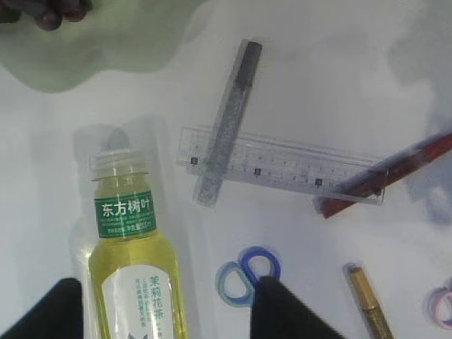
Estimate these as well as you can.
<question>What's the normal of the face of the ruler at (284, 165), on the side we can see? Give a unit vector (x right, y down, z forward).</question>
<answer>[0.31, 0.00, -0.95]</answer>
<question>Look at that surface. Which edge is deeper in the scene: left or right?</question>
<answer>right</answer>
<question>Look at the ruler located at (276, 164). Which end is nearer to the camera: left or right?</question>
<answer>left</answer>
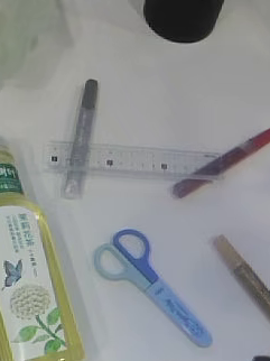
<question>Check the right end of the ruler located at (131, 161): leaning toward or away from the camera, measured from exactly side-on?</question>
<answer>away</answer>
